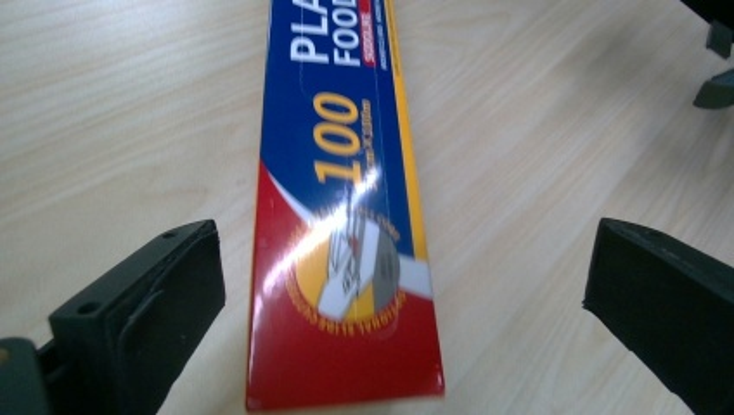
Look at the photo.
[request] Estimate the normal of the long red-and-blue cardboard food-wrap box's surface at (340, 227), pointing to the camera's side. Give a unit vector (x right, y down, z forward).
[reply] (0.22, -0.43, -0.88)
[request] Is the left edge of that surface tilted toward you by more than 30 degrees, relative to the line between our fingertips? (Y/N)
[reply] N
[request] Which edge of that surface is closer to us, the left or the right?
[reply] The left edge
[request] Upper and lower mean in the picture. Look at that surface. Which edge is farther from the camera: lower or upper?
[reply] The upper edge
